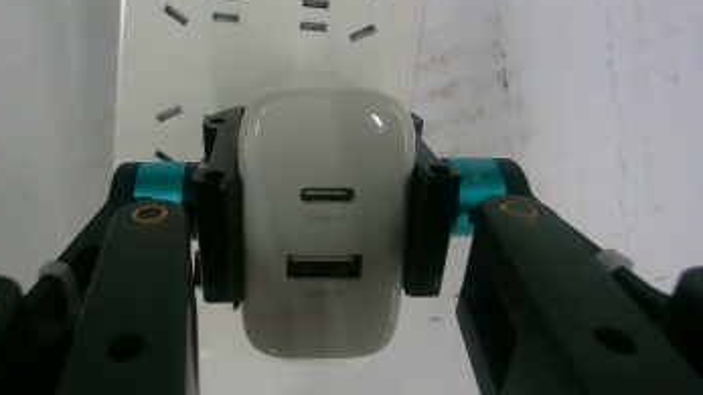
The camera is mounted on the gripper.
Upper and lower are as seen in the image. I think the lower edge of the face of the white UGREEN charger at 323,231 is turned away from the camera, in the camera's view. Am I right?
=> yes
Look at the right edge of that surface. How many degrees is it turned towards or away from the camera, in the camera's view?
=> 6° away
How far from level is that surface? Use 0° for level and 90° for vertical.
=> 3°
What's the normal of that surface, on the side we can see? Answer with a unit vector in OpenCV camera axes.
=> [0.17, 0.27, -0.95]
